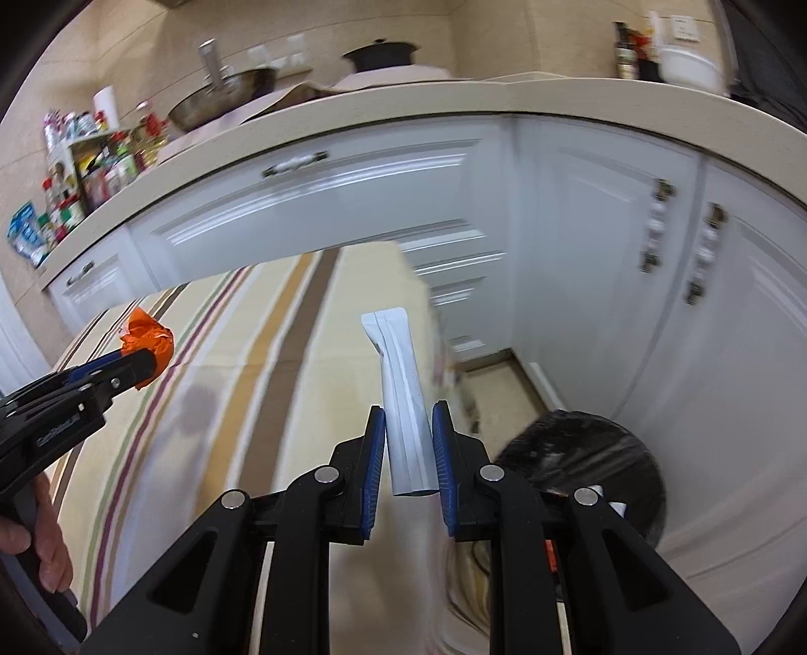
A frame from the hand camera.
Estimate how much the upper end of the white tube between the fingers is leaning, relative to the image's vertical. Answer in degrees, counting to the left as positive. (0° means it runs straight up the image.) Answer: 9
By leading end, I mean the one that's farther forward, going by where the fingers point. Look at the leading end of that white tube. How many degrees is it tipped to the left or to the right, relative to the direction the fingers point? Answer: Left by 10 deg.
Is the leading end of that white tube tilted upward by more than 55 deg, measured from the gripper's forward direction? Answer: No.
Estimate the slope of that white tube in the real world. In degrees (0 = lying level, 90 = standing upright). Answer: 9 deg.
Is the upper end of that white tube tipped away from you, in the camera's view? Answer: Yes.
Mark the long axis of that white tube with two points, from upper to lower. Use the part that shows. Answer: <388, 309> and <418, 495>
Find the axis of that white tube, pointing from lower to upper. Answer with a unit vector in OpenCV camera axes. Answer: (-0.14, -0.73, 0.67)
